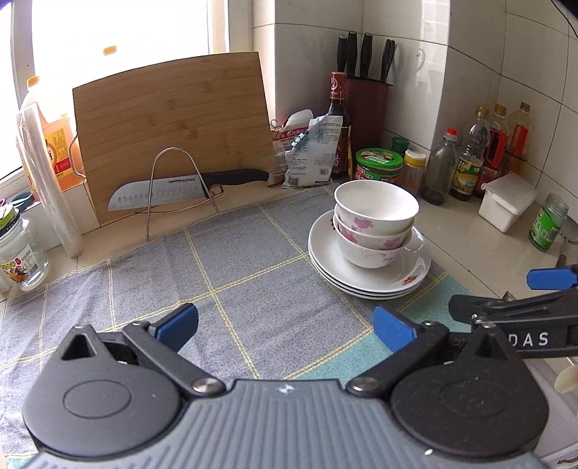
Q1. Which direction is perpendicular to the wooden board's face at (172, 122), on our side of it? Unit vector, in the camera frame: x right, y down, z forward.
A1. [0.49, 0.27, -0.83]

